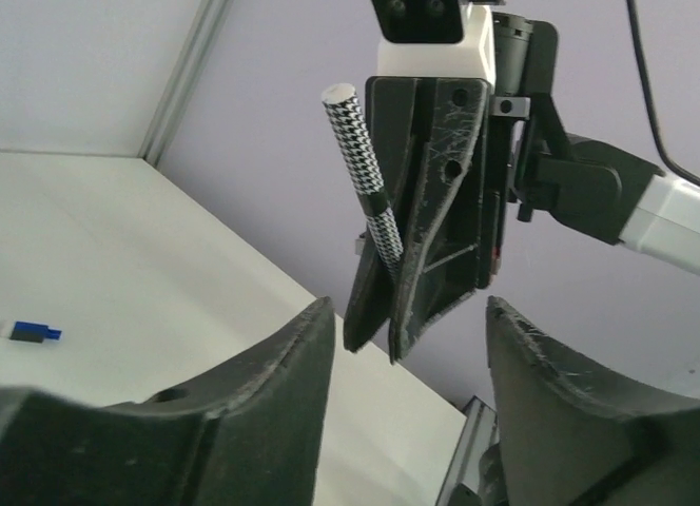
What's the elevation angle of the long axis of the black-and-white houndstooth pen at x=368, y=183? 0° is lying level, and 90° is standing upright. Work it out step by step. Ends: upper x=336, y=84; lower x=398, y=276
Axis, lower to upper (right, down, forward): (-0.26, -0.59, -0.76)
Up: (0.49, -0.79, -0.36)
Result: 38°
